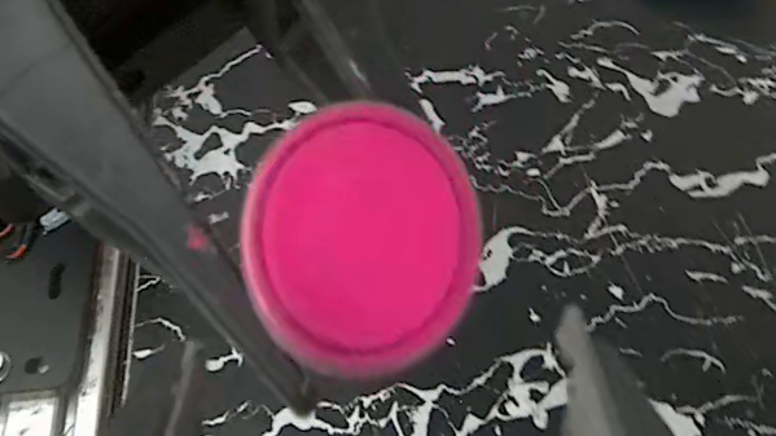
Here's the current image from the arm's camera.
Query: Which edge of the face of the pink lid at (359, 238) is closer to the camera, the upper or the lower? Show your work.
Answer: Normal (right, down, forward): x=-0.02, y=-0.18, z=-0.98
Result: the lower edge
